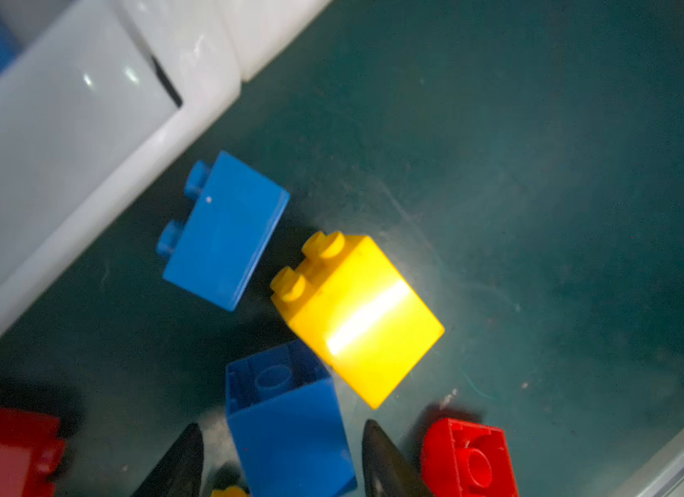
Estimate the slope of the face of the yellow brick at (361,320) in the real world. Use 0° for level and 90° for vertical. 3 degrees
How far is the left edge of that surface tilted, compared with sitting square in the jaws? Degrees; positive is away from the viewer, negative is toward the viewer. -10
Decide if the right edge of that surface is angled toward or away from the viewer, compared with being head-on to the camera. Away
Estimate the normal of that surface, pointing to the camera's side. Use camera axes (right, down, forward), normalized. x=0.39, y=0.05, z=-0.92
